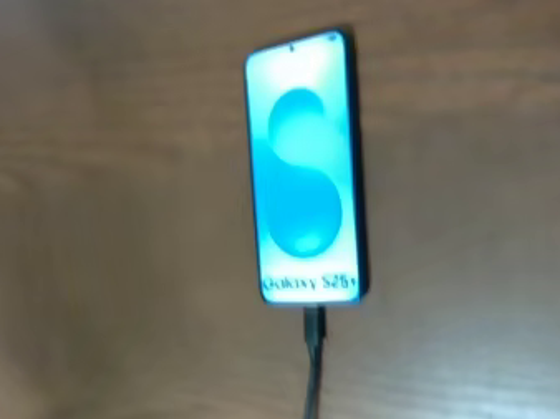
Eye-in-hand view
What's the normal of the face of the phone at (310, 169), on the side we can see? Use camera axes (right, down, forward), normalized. [-0.59, -0.03, -0.81]
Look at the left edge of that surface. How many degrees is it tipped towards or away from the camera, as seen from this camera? Away from the camera by 33 deg
